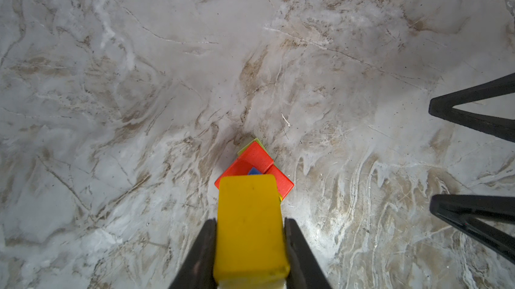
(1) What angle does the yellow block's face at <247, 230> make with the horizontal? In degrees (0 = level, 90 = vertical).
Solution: 45 degrees
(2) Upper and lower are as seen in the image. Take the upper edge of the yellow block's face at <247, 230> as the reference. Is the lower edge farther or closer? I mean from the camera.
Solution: closer
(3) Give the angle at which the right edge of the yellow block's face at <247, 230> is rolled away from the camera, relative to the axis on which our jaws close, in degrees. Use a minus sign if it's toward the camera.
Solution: -1
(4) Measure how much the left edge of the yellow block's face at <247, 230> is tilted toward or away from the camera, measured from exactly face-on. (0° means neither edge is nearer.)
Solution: 2 degrees away from the camera
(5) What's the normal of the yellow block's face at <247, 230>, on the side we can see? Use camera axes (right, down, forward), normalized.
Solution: [0.00, -0.68, -0.73]
